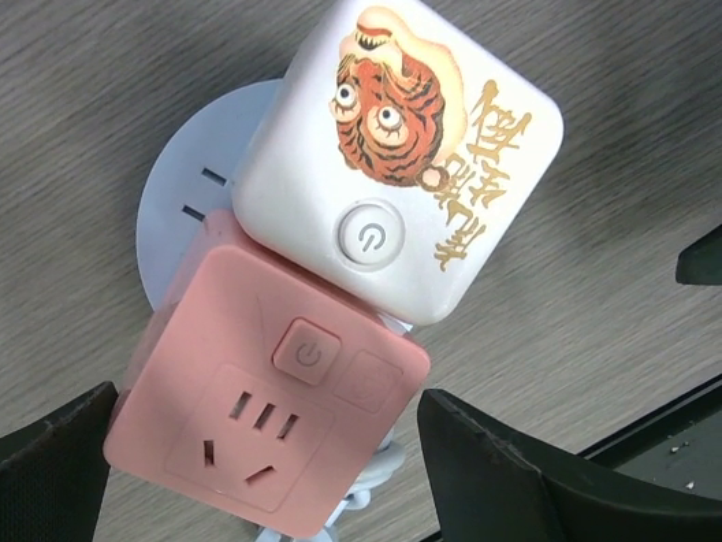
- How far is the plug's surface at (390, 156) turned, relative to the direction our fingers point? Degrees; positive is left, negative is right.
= -7
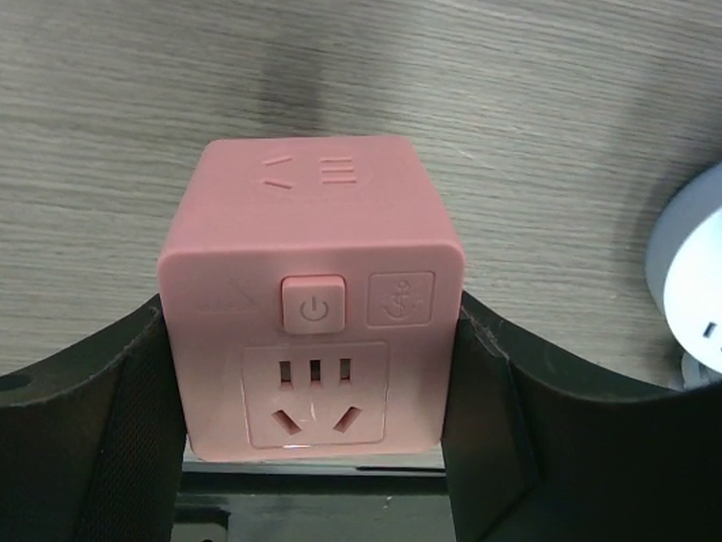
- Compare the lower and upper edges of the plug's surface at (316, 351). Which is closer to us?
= Upper.
